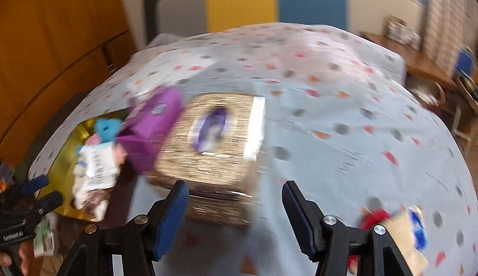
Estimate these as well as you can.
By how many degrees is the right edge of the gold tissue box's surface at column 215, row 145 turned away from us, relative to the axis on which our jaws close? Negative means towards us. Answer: -5
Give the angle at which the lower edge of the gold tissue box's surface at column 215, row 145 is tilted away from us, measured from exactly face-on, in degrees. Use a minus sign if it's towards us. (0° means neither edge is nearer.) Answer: -41
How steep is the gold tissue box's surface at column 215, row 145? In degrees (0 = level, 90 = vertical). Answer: 1°
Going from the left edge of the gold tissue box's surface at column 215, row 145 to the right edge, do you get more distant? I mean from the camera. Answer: no
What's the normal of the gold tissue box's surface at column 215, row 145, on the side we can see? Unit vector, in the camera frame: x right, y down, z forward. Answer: [-0.07, -0.68, -0.73]
